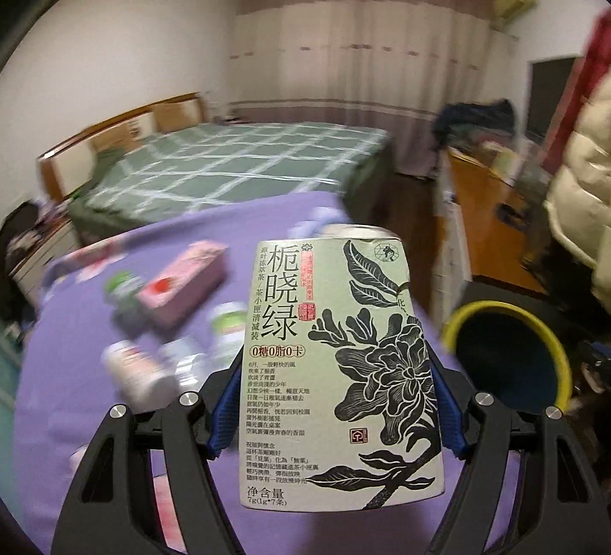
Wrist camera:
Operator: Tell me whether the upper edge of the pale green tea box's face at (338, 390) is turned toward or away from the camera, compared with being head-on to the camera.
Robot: Away from the camera
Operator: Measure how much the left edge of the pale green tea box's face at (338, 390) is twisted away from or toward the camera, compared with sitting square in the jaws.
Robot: Toward the camera by 1°
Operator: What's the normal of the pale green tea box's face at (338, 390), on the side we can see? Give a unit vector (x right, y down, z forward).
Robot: (-0.05, -0.60, -0.80)
